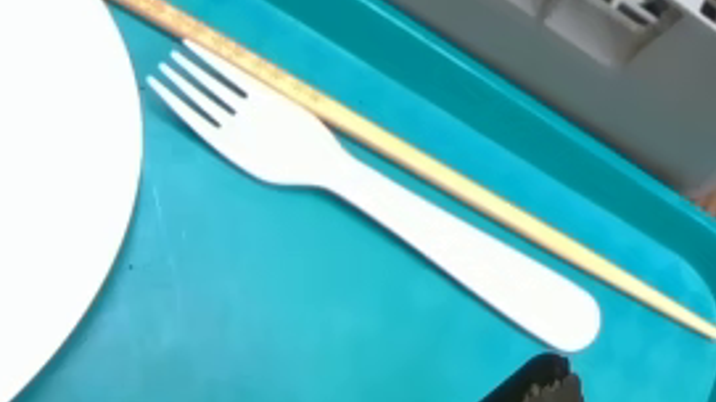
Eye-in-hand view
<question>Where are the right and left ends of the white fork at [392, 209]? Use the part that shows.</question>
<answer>[596, 334] and [158, 64]</answer>
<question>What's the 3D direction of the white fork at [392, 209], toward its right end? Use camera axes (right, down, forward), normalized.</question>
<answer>x=0.83, y=0.56, z=0.03</answer>
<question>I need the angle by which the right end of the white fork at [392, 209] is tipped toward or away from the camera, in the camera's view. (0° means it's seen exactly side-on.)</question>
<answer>4° away.</answer>
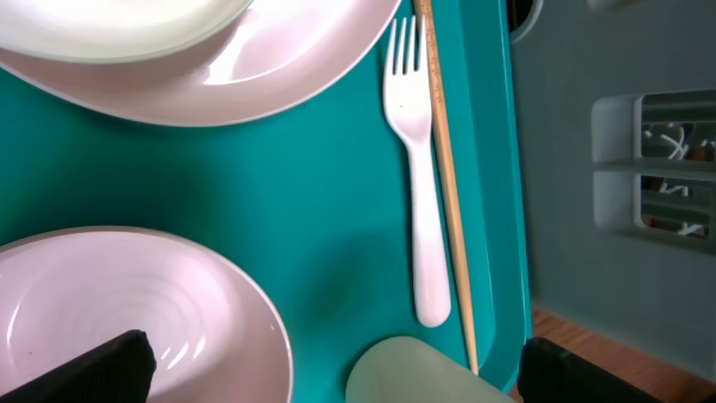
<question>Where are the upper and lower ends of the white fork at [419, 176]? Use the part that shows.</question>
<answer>[398, 18] and [438, 326]</answer>
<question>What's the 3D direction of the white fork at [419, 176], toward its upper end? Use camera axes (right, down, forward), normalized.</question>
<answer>x=-0.17, y=-0.96, z=-0.24</answer>
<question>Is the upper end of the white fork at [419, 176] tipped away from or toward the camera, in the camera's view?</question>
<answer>Toward.</answer>
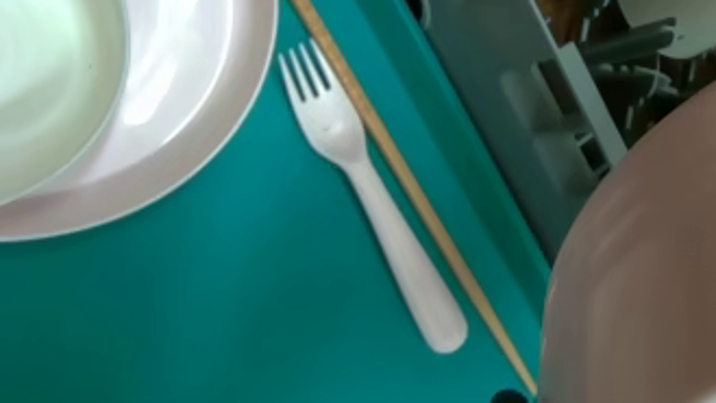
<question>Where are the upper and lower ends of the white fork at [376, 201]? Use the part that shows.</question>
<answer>[291, 49] and [458, 348]</answer>
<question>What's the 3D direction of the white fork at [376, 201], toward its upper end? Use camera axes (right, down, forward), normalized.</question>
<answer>x=-0.48, y=-0.86, z=-0.15</answer>
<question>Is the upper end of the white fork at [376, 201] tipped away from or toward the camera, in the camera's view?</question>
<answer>Toward.</answer>
